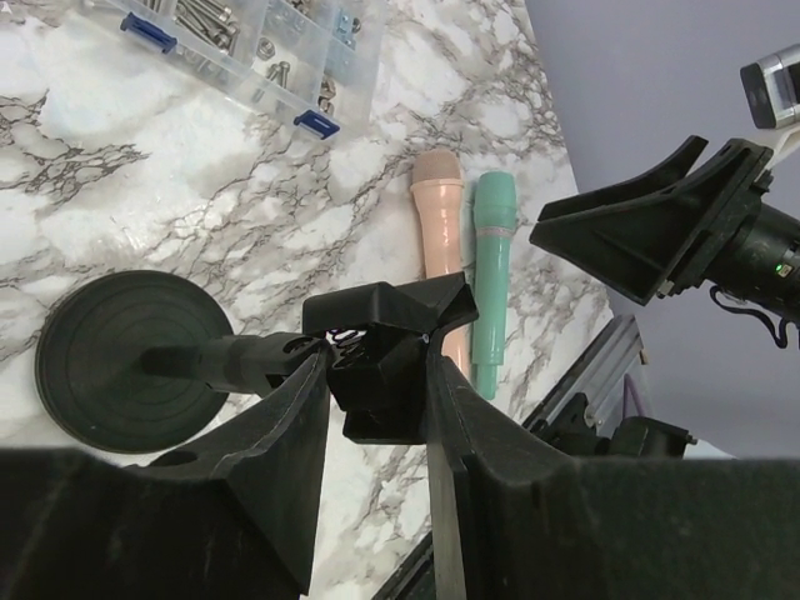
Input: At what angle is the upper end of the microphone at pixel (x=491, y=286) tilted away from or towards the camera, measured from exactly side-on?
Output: away by 9°
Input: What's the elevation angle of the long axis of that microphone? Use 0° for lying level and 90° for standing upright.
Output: 3°
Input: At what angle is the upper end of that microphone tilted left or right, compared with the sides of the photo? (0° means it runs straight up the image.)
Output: right by 3°
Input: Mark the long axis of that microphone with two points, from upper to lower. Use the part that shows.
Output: (x=497, y=171) and (x=484, y=399)
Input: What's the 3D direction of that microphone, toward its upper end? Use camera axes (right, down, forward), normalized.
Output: [0.07, -0.99, 0.10]
